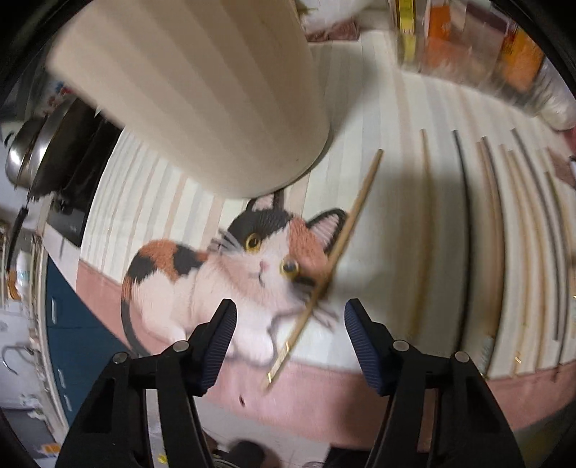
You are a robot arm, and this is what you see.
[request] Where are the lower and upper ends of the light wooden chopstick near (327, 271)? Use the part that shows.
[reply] (264, 389) and (380, 149)
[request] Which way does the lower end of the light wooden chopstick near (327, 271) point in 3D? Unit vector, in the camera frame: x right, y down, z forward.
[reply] (-0.44, 0.89, -0.10)
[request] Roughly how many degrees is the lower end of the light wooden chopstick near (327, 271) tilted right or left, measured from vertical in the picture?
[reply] left by 26 degrees
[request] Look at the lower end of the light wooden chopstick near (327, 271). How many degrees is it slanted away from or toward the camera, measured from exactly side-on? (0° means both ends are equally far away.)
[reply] toward by 2 degrees
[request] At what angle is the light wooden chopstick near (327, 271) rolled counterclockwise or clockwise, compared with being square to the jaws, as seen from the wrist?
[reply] clockwise by 27 degrees
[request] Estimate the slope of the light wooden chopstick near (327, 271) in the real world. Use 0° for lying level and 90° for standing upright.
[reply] 0 degrees
